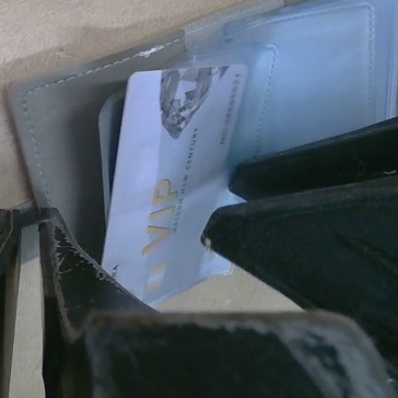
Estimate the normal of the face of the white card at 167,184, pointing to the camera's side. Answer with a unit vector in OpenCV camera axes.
[0.66, 0.45, -0.60]
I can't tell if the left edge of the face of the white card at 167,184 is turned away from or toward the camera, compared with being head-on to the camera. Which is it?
Toward
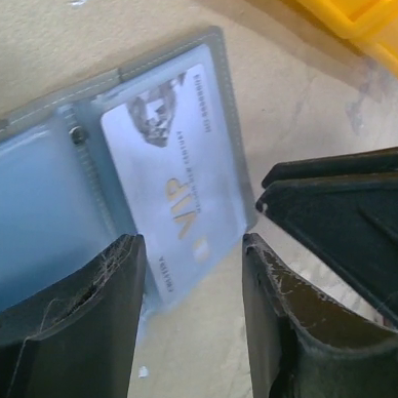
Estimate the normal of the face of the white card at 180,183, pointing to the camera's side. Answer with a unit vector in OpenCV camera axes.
[0.76, 0.20, -0.62]
